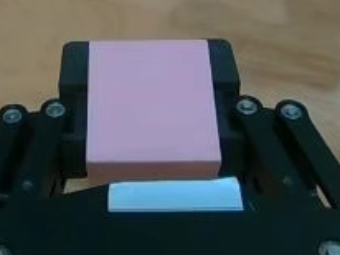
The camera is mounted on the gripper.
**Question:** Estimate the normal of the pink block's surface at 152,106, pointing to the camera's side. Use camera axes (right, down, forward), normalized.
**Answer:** x=0.02, y=-0.60, z=-0.80

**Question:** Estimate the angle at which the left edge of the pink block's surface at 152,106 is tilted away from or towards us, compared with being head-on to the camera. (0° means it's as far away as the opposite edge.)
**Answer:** 0°

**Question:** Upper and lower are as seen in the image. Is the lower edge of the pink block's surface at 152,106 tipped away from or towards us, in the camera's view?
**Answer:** Towards us

